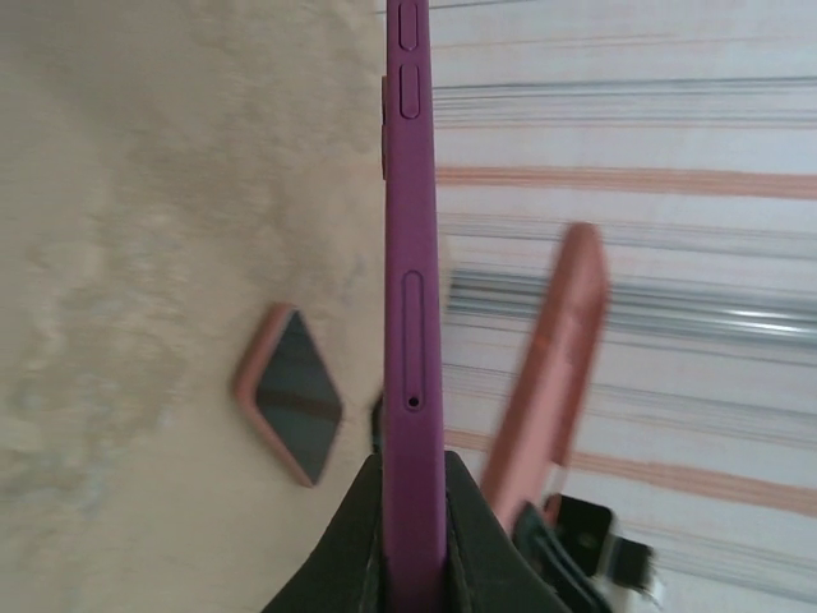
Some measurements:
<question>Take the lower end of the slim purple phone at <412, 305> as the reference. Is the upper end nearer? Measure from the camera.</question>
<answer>no</answer>
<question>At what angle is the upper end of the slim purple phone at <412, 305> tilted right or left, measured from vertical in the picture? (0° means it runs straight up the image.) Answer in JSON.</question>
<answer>{"direction": "left", "degrees": 1}</answer>
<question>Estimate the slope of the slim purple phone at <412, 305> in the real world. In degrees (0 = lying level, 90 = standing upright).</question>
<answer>12 deg</answer>
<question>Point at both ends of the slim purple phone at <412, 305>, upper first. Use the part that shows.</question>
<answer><407, 0> and <416, 612></answer>
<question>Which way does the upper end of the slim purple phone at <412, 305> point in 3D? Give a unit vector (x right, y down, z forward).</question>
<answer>[-0.01, -0.95, 0.32]</answer>
